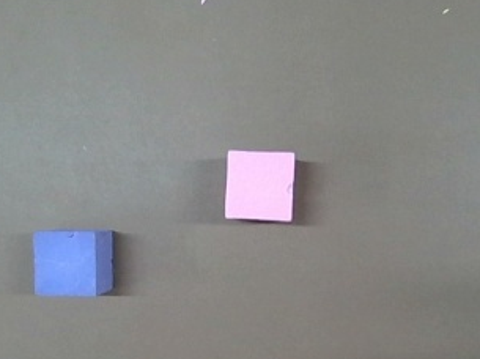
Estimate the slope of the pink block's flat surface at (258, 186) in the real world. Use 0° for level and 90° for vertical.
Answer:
1°
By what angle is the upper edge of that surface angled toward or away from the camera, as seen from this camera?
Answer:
Away from the camera by 3°
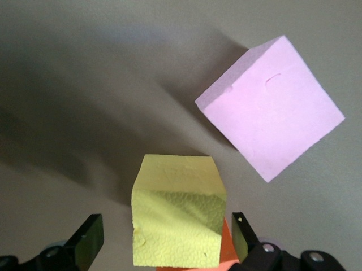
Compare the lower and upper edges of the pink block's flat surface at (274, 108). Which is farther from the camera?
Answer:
The lower edge
